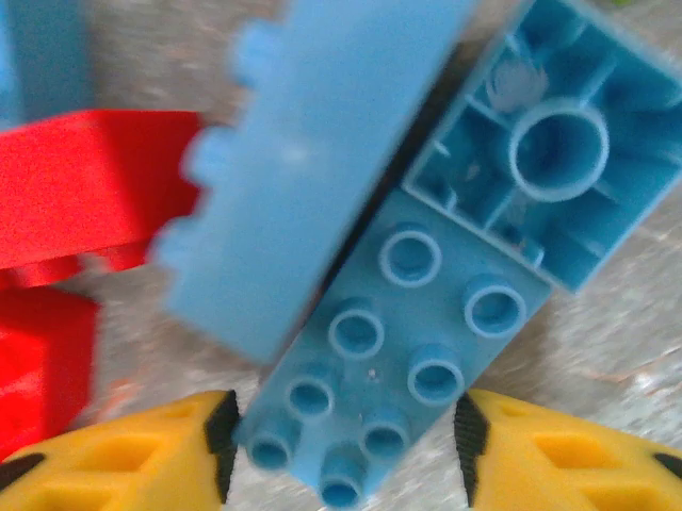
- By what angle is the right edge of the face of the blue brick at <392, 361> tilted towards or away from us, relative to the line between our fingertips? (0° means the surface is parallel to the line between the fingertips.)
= 7° towards
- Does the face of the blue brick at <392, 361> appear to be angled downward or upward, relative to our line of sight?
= down
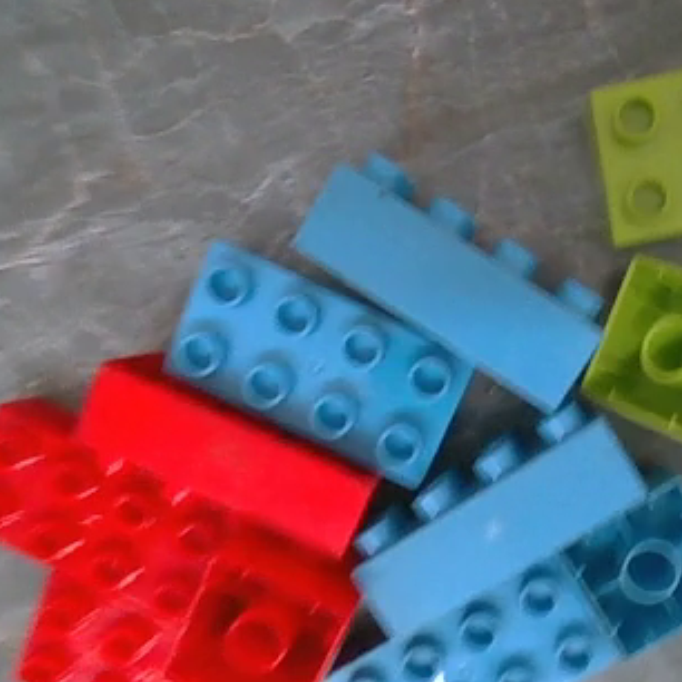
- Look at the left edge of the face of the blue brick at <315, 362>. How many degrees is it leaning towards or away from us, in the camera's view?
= 12° away
